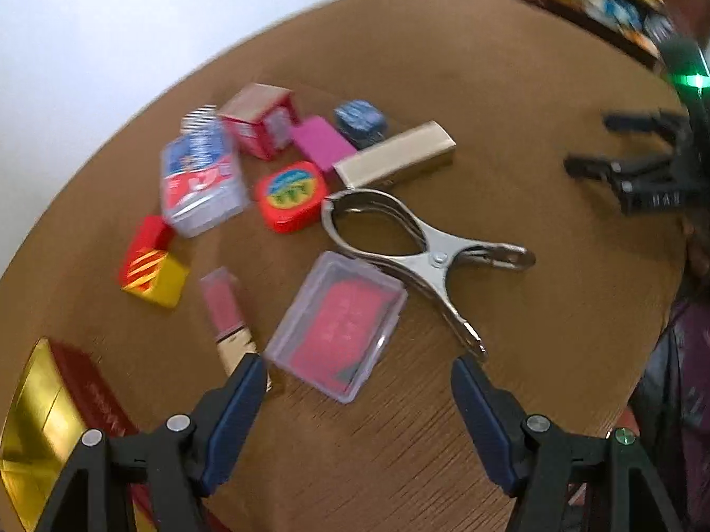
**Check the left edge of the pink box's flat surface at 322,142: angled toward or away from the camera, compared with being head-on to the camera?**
away

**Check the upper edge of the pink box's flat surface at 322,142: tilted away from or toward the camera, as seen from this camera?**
away

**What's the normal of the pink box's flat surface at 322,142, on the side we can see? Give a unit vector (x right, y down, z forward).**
(-0.14, -0.38, -0.92)

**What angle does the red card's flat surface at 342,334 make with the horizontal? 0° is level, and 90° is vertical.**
6 degrees

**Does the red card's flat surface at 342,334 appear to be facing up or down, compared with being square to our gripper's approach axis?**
up

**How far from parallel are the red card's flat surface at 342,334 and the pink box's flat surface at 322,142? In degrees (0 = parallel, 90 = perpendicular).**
4 degrees

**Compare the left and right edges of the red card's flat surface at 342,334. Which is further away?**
left

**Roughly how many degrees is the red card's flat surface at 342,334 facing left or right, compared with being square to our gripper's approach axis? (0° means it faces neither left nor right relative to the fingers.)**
12 degrees left

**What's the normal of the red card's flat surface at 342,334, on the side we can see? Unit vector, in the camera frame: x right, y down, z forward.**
(-0.17, -0.31, -0.94)

